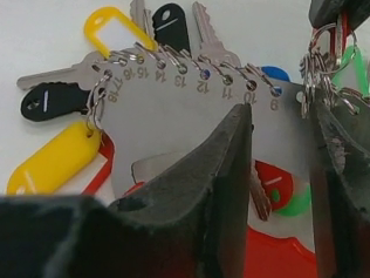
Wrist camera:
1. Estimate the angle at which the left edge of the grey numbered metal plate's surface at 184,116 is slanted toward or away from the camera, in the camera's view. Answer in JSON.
{"direction": "away", "degrees": 29}
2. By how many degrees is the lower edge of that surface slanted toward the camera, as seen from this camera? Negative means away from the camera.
-8
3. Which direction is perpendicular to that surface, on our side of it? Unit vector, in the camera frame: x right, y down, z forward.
x=-0.48, y=0.17, z=-0.86
